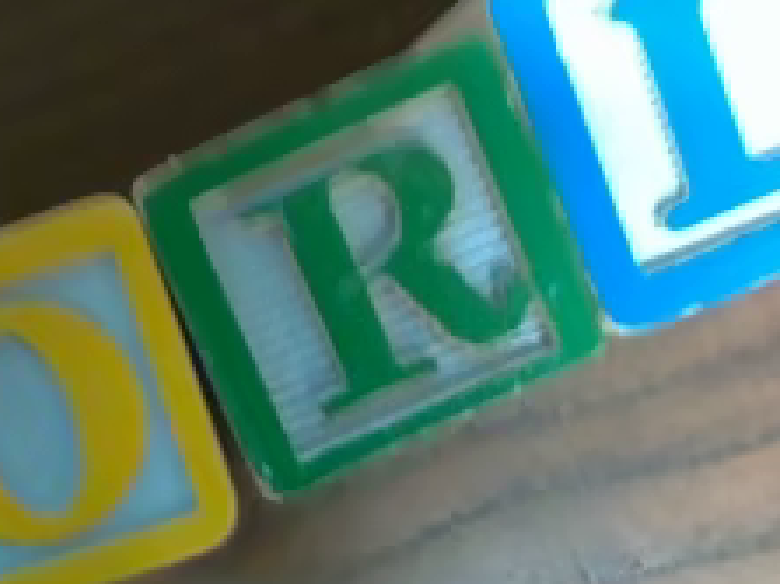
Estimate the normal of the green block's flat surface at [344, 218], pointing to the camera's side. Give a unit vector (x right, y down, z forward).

(0.19, 0.02, -0.98)

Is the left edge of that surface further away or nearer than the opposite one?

nearer

